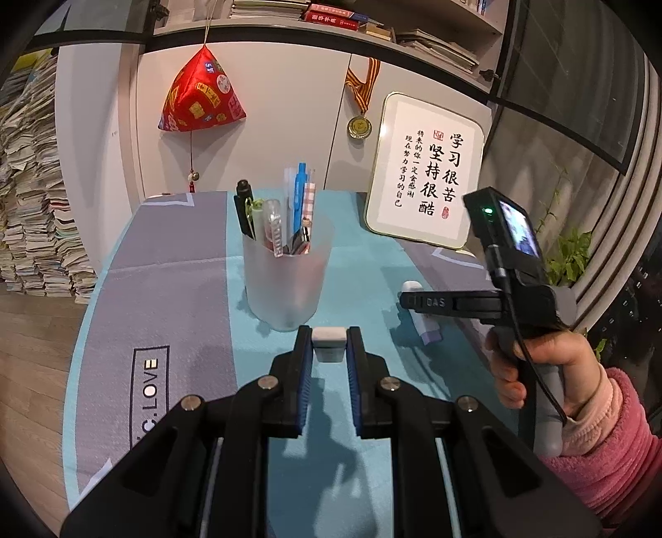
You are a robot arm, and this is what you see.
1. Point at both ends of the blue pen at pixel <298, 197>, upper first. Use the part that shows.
<302, 162> and <295, 233>
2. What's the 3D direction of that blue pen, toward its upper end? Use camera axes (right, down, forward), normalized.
[0.09, -0.98, -0.16]
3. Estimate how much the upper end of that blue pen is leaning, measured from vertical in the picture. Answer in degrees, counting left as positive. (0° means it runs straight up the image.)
-6
